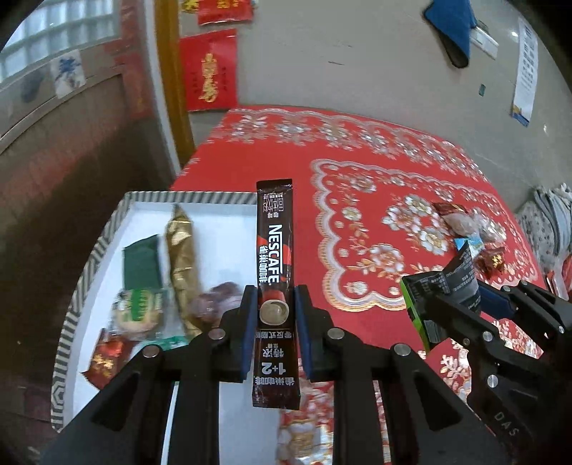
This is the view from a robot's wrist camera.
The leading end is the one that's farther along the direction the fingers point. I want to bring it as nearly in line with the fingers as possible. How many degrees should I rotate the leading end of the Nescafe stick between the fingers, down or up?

Turn it 45° down.

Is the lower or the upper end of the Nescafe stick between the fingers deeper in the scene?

Upper.

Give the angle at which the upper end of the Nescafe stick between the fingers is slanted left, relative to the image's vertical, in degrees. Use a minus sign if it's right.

1

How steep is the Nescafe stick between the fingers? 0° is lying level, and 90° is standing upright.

9°.

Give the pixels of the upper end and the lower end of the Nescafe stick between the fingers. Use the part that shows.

(274, 178) and (277, 410)

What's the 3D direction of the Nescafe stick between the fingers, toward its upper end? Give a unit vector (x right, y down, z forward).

x=-0.04, y=-0.86, z=0.50

